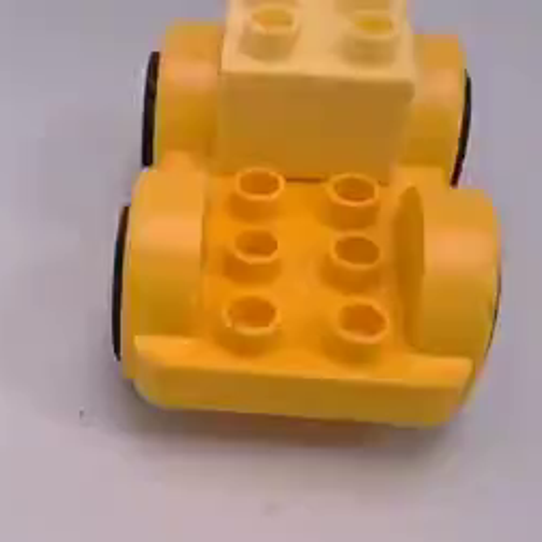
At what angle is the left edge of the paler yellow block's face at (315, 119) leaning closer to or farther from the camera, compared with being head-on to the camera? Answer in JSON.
{"direction": "closer", "degrees": 3}
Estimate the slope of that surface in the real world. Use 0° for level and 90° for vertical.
78 deg
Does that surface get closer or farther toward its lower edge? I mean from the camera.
Farther
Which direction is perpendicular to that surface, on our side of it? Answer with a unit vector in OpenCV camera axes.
x=0.00, y=0.46, z=-0.89
